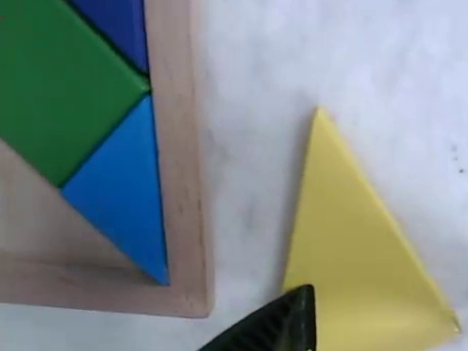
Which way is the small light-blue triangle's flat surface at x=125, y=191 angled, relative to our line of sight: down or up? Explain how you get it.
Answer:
Normal (right, down, forward): x=-0.22, y=0.28, z=-0.94
Result: Down
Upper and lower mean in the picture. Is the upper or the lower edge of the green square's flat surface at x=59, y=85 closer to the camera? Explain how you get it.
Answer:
Normal (right, down, forward): x=-0.27, y=0.26, z=-0.93
Result: The upper edge
